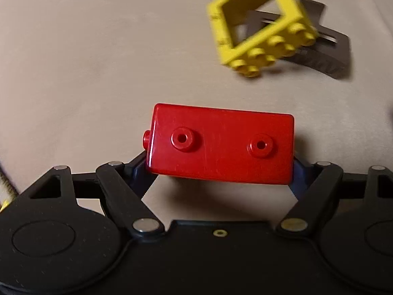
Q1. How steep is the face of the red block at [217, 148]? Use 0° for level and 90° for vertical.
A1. 11°.

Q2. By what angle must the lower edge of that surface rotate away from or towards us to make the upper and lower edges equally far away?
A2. Turn it away from us by 3°.

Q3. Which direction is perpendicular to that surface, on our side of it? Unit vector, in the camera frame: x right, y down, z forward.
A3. [-0.12, -0.05, -0.99]

